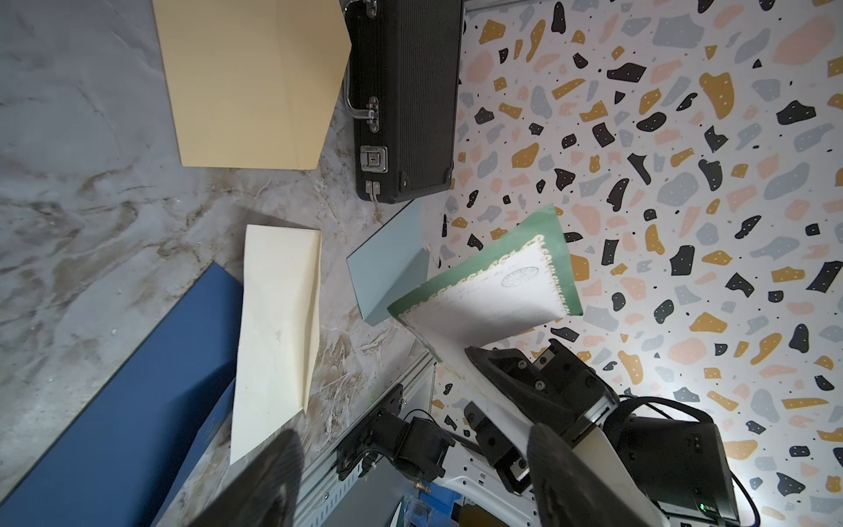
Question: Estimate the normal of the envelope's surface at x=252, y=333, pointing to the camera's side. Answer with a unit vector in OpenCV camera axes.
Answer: (0.95, 0.18, -0.26)

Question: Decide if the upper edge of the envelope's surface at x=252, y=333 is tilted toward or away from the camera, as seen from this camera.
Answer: Toward the camera.

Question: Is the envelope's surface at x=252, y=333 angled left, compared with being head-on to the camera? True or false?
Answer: False.

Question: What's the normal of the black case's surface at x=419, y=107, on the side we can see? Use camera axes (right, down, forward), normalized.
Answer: (0.89, 0.19, -0.42)

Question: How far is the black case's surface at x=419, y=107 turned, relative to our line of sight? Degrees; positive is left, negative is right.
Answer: -62

